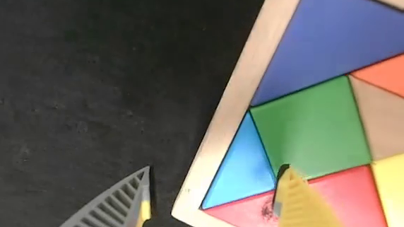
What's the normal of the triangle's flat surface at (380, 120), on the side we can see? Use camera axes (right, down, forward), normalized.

x=-0.12, y=0.28, z=-0.95

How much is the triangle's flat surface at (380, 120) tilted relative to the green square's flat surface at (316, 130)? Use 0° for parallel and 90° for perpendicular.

1°

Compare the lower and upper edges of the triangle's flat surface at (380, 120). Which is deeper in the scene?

Lower

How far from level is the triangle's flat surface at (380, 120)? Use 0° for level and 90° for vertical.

1°

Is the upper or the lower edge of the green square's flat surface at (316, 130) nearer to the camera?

Upper

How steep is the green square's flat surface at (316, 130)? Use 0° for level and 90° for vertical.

1°

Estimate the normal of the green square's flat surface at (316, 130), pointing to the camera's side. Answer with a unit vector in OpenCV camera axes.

x=-0.12, y=0.27, z=-0.95

